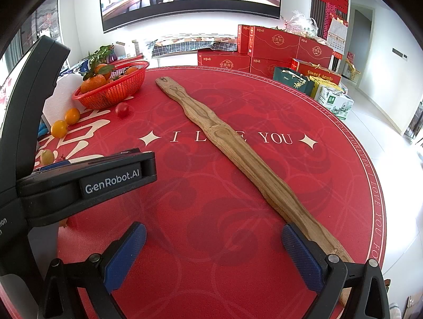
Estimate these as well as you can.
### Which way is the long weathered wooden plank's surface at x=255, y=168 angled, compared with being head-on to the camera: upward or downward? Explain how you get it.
Normal (right, down, forward): (-0.03, -0.66, -0.75)
Result: upward

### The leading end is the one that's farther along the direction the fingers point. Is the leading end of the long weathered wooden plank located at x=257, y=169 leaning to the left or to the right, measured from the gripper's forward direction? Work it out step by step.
Ends: upper x=155, y=79; lower x=345, y=270
Axis, lower to upper (right, down, forward): (-0.54, -0.62, 0.58)
Fingers: (0.01, -0.15, 0.99)
Result: to the left

